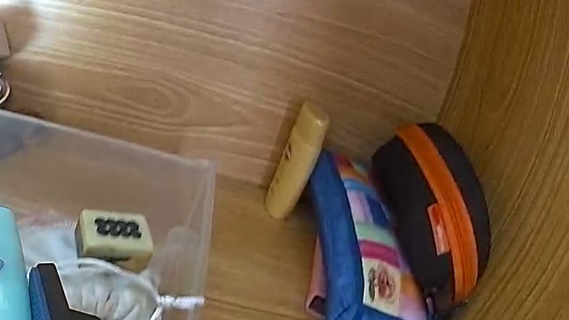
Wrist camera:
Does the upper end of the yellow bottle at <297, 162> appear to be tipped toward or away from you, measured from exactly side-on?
Toward.
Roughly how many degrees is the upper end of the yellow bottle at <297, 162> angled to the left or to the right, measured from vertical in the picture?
22 degrees right.
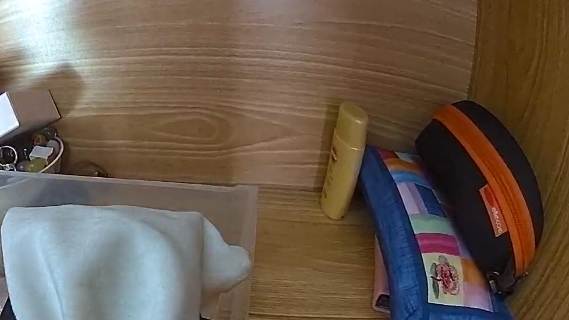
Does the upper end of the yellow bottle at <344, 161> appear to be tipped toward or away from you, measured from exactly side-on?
Toward.
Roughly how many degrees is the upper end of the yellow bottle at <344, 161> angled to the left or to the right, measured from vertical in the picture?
13 degrees right.
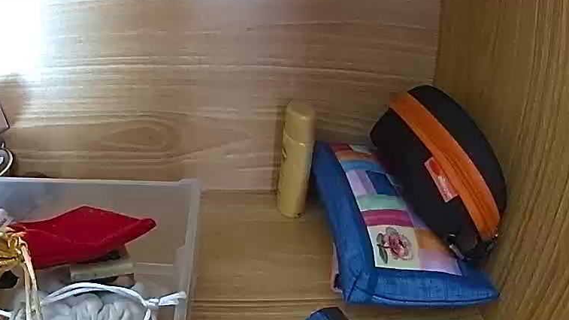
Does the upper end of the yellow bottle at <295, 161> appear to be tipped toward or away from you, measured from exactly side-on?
Toward.
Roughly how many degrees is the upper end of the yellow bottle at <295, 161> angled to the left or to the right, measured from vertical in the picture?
6 degrees right.
